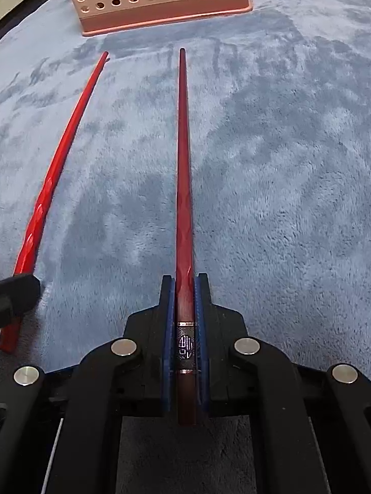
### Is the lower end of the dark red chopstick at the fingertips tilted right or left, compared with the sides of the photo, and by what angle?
1° right.

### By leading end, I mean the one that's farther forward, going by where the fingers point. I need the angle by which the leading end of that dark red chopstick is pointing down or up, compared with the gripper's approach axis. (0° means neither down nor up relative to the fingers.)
39° up.

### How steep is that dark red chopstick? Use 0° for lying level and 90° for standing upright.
3°.

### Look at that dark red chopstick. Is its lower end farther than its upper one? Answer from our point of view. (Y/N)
N

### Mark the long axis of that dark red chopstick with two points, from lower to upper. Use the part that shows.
187,424 and 182,48

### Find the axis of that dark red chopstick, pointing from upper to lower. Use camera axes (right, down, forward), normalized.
x=0.01, y=0.88, z=-0.48

